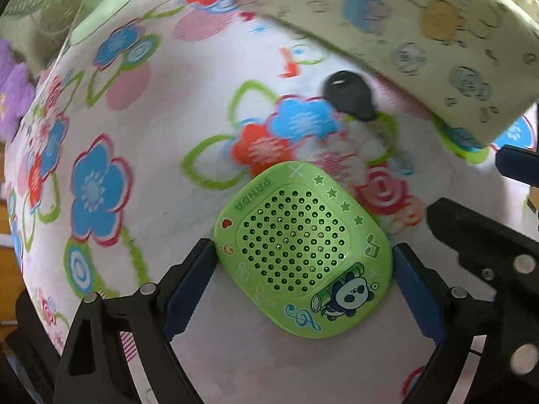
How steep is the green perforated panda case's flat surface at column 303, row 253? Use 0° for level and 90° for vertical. 2°
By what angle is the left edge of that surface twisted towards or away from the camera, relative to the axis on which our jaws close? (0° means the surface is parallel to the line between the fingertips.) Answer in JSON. {"direction": "away", "degrees": 1}
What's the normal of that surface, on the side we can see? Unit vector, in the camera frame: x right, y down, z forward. [-0.14, -0.19, -0.97]
